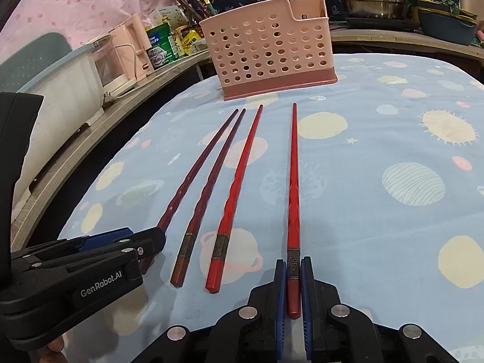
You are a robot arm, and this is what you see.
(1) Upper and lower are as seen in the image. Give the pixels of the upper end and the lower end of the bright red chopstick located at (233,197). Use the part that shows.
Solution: (261,105) and (211,292)
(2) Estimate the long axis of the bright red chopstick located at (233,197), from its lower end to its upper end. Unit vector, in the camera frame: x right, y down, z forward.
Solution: [0.18, -0.68, 0.71]
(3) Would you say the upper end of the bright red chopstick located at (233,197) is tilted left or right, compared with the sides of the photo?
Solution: Right.
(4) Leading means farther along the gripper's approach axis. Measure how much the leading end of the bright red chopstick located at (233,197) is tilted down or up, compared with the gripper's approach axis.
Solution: 35° up.
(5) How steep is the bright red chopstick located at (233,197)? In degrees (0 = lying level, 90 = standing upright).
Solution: 0°.
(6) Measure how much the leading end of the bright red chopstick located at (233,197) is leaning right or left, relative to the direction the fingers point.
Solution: 2° right.
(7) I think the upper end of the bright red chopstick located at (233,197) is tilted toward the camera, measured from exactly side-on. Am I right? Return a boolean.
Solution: False
